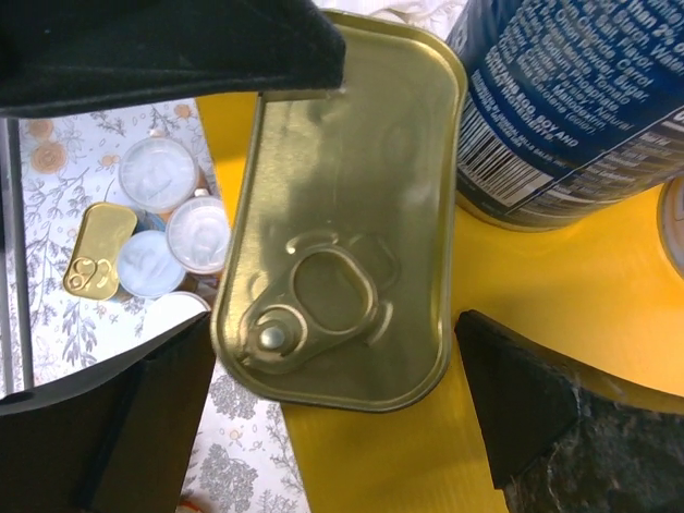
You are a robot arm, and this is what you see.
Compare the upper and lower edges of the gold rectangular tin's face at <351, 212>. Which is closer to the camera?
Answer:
lower
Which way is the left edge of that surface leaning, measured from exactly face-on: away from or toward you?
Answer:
toward
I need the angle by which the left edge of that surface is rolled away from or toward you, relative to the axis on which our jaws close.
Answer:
toward by 9 degrees
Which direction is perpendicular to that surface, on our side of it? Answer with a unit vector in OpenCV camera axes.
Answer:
[0.14, -0.19, -0.97]
